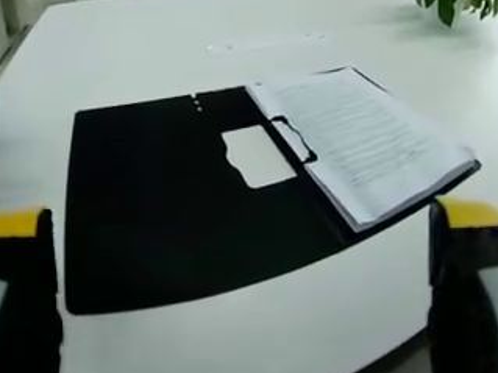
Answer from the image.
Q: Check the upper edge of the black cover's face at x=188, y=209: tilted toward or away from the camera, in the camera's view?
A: away from the camera
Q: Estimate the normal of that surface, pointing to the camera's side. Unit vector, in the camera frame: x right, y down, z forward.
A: [0.03, -0.68, -0.73]
